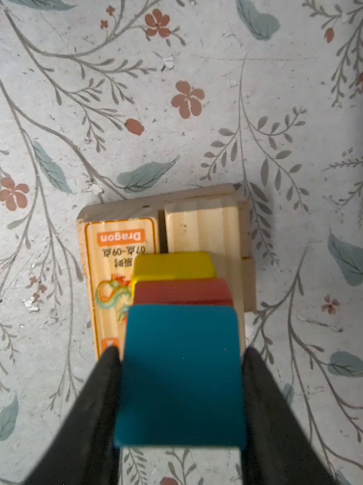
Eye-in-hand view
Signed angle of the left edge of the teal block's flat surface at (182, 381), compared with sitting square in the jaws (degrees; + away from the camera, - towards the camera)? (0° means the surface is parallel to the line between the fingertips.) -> 0
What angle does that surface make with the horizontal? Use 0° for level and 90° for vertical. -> 36°.
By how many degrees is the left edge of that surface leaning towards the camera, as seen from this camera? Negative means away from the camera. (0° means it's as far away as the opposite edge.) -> 0
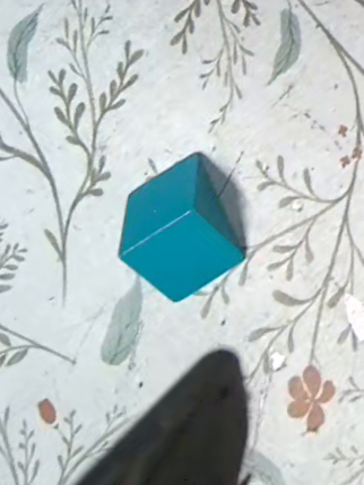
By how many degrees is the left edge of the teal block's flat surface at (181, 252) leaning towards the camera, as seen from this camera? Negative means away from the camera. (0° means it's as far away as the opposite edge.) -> -1
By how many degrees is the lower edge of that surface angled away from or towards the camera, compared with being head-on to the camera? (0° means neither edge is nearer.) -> 43° away.
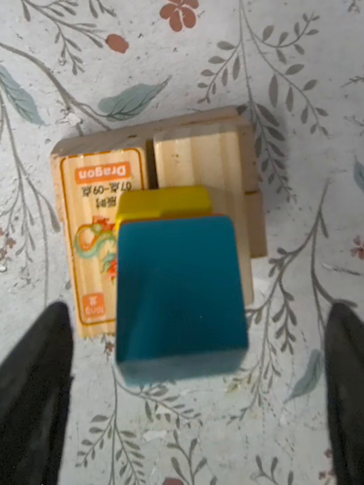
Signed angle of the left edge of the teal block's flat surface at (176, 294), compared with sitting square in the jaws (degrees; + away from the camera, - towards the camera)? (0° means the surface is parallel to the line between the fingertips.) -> 3
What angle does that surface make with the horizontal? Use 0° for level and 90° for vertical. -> 45°.
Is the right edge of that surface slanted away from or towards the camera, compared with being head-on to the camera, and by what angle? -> 5° towards.
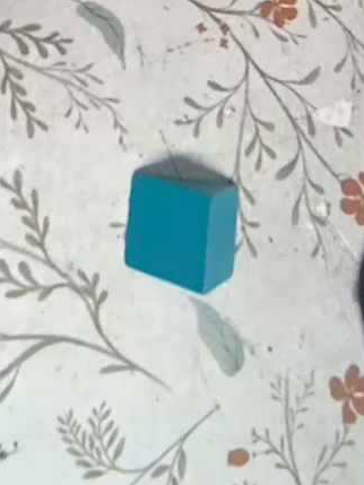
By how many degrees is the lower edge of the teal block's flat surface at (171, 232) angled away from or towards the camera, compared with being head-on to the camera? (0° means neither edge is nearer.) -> 11° away.
